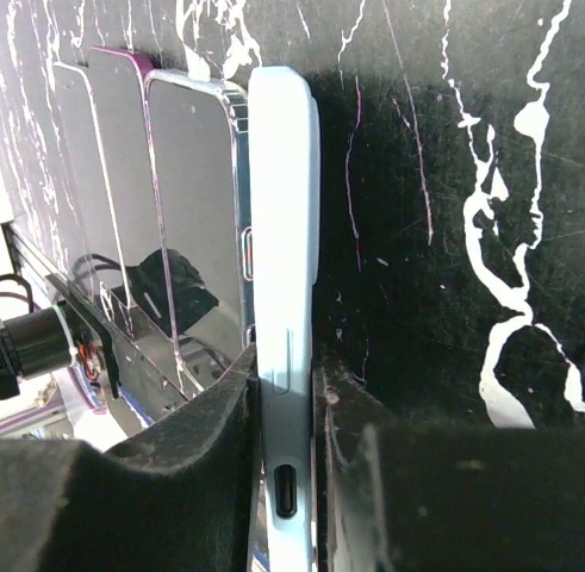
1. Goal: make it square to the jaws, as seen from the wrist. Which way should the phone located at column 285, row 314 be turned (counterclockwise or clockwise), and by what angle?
0 degrees
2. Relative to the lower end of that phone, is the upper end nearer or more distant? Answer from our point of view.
Nearer
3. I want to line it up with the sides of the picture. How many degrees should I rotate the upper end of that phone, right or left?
Turn it right by 1 degree
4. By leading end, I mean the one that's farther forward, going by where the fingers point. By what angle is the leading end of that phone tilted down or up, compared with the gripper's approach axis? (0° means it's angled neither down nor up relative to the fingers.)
Up by 60 degrees
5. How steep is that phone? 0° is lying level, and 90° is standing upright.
3 degrees
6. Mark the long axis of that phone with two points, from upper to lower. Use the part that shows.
column 282, row 67 and column 290, row 571
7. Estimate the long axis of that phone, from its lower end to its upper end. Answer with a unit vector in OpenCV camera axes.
x=-0.01, y=-0.94, z=-0.34
